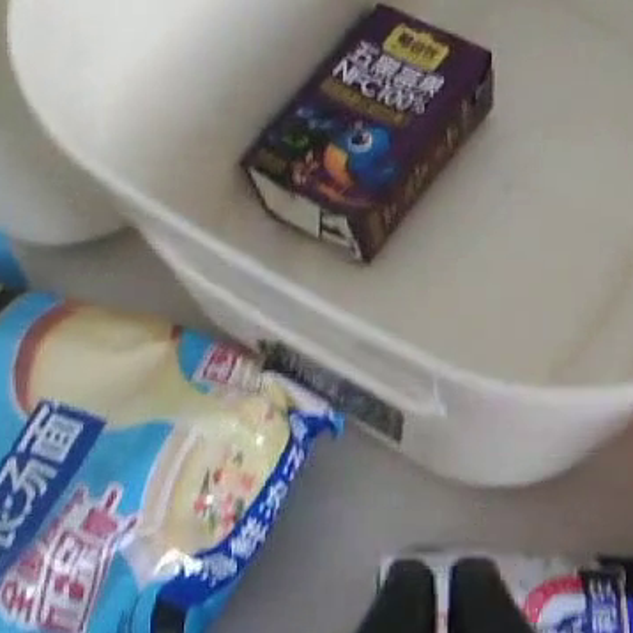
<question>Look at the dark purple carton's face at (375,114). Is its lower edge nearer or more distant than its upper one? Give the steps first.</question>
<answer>Normal (right, down, forward): [-0.10, -0.40, -0.91]
Result: nearer</answer>
